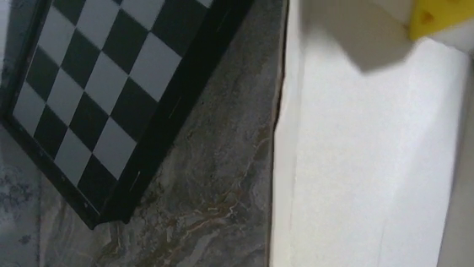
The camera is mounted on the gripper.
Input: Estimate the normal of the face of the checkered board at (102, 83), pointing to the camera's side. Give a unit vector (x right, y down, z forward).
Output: x=-0.51, y=-0.09, z=-0.86
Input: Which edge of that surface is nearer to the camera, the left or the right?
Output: right
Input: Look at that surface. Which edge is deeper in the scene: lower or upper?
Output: upper
